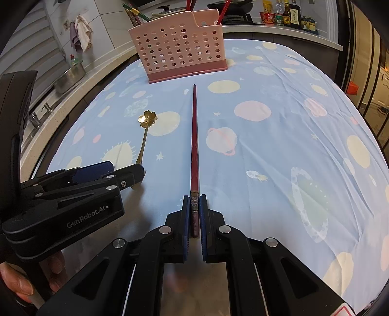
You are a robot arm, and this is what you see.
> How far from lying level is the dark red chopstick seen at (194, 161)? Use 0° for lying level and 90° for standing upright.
2°
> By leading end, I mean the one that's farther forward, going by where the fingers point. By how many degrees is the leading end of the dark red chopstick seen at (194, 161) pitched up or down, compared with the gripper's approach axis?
38° up
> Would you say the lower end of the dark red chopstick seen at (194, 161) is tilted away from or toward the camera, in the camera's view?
Toward
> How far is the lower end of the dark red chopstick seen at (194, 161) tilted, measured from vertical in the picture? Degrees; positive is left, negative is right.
0
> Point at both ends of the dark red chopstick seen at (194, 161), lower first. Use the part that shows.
(194, 237) and (194, 84)
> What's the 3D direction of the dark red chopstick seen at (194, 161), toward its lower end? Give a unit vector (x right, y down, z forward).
[0.00, 0.78, -0.63]
